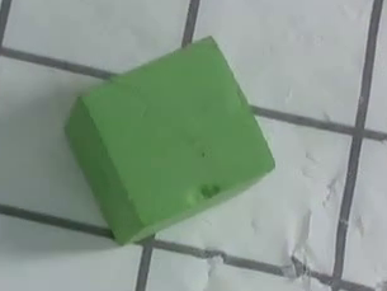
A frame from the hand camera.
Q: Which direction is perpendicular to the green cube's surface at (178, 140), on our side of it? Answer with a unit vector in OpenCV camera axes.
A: (0.22, -0.21, -0.95)
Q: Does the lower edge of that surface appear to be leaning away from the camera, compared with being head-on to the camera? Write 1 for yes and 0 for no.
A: 0
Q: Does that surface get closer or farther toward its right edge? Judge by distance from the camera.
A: Farther
